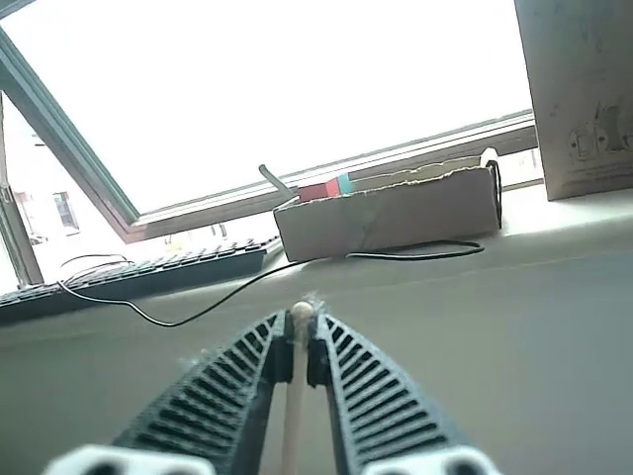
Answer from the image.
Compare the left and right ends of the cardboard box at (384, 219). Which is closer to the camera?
right
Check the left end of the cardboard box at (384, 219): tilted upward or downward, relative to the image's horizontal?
down
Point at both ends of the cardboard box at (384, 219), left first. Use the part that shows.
(279, 240) and (497, 196)
